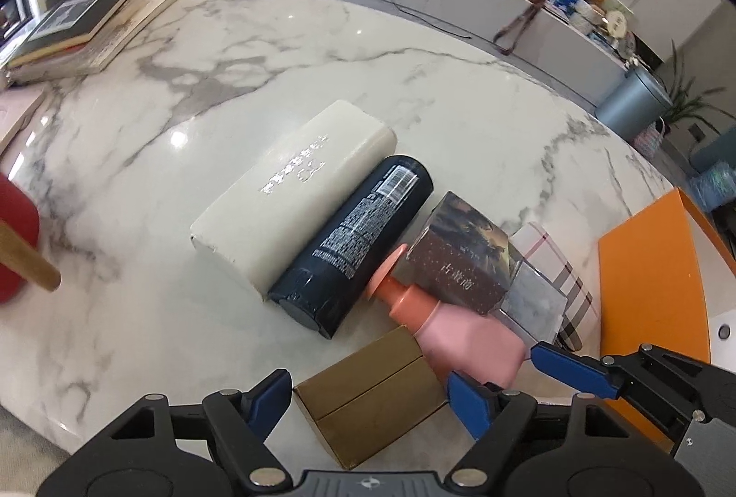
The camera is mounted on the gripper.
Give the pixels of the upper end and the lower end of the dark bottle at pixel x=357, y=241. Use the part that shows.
x=420, y=162 and x=297, y=321
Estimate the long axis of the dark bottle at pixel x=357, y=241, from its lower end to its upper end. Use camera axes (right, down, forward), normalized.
(0.52, -0.70, 0.48)
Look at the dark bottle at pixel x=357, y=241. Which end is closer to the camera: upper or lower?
lower
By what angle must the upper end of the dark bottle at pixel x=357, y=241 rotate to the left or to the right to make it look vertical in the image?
turn it 38 deg left
